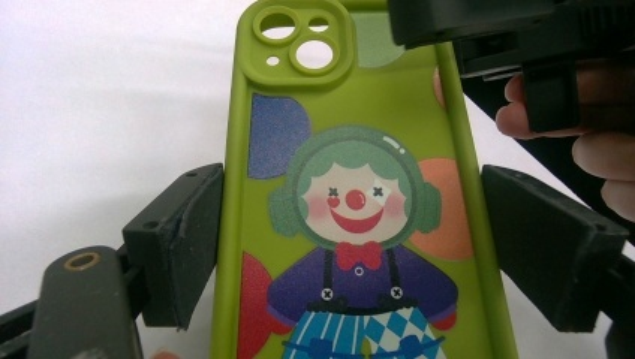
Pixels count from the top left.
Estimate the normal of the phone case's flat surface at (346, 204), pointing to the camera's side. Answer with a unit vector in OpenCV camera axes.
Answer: (0.00, -0.30, -0.95)
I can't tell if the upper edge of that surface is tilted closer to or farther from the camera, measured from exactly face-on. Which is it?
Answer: Farther from the camera
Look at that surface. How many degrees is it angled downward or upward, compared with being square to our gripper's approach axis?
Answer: 36° upward
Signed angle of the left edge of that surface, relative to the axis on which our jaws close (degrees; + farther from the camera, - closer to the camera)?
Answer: 0
